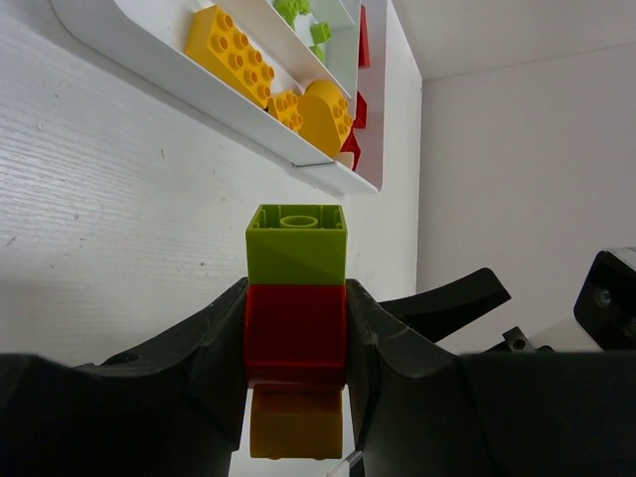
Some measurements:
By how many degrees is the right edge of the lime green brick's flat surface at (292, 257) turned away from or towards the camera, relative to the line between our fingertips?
2 degrees away from the camera.

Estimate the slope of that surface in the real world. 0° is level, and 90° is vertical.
63 degrees.

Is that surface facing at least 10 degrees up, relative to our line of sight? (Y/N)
N

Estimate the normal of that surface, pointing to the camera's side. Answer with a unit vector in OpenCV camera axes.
[0.03, 0.33, -0.94]

